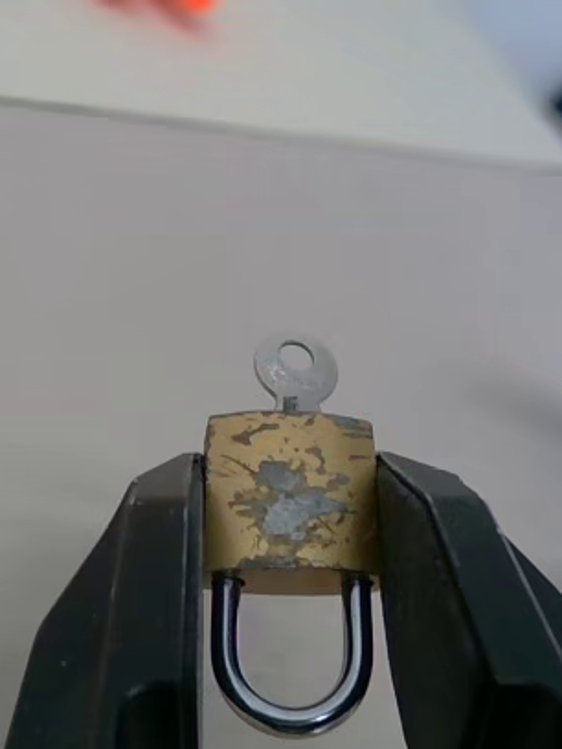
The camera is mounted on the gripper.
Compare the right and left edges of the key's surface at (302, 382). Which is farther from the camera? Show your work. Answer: Normal (right, down, forward): x=0.25, y=-0.60, z=-0.76
Result: Right
